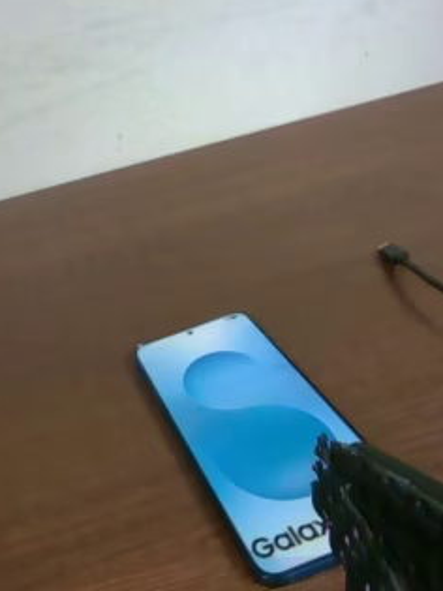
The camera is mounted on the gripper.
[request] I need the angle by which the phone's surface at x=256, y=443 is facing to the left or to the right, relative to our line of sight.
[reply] left by 3 deg
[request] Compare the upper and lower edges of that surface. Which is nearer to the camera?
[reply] lower
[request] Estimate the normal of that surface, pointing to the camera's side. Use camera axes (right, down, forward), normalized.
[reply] (-0.09, -0.80, -0.59)
